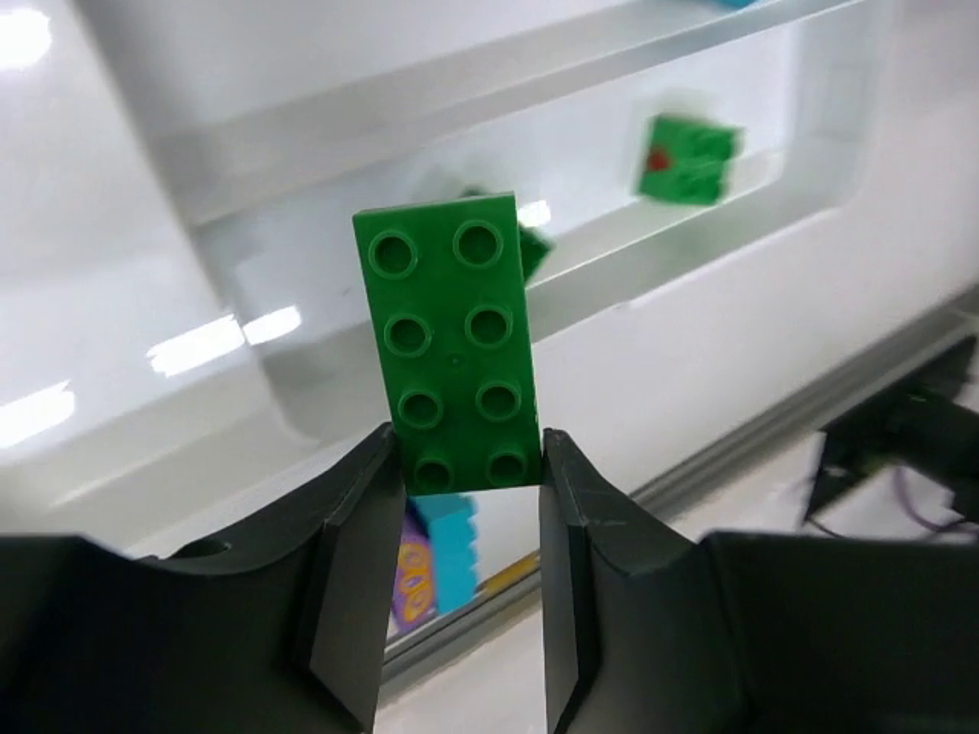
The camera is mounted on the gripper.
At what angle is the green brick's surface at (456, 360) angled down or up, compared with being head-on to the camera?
down by 17 deg
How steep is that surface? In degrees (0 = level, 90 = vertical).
30 deg
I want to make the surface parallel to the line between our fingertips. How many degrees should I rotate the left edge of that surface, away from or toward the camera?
turn it away from the camera by 2 deg
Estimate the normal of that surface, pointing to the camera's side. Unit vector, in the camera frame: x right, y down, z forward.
[0.03, 0.31, -0.95]
